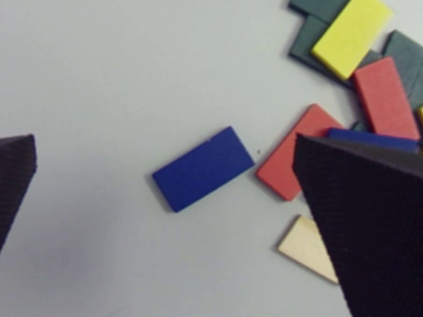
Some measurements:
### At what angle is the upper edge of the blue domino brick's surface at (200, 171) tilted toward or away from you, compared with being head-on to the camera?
Toward by 5 degrees

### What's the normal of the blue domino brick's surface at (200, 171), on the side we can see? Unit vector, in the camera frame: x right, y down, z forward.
x=0.02, y=0.05, z=-1.00

